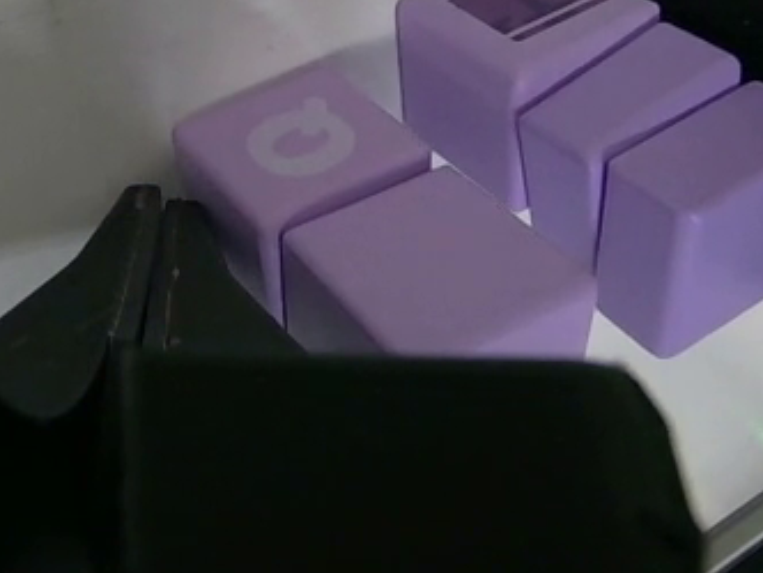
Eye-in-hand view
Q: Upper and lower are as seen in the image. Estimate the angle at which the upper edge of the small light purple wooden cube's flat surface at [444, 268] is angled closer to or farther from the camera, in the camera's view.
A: Farther by 41 deg.
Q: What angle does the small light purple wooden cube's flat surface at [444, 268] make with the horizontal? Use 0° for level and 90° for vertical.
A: 85 deg.
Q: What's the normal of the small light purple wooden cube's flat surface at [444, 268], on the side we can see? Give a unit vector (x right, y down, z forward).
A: [0.03, -0.63, -0.77]
